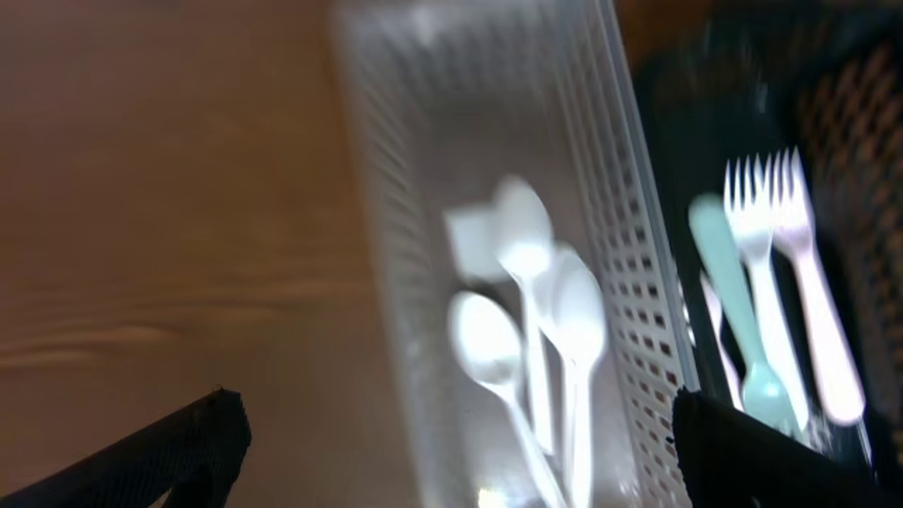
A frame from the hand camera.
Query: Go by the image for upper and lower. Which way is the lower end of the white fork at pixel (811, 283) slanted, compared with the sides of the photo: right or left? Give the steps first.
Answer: Ends: lower (850, 425); upper (777, 154)
Result: Right.
